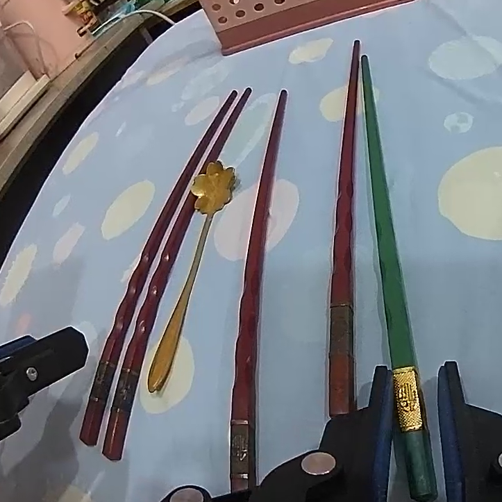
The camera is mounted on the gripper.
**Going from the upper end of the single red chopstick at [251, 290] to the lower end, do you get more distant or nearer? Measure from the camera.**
nearer

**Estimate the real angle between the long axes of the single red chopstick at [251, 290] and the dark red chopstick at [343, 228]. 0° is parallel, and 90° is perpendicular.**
3°

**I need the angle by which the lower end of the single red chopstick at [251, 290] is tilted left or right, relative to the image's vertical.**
6° left

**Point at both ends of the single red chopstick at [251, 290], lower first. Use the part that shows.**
[243, 491] and [284, 90]

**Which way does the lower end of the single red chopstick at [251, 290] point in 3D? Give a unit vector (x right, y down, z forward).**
[-0.11, 0.78, -0.61]

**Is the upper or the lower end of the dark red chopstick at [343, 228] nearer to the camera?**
lower

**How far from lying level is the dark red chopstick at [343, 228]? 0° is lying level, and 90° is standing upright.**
0°

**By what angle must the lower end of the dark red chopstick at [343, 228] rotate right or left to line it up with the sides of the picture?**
turn it 2° right

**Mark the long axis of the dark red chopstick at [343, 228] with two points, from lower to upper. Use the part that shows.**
[340, 417] and [356, 41]

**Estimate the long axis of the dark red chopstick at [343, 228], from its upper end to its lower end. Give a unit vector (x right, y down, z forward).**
[-0.15, 0.80, -0.59]

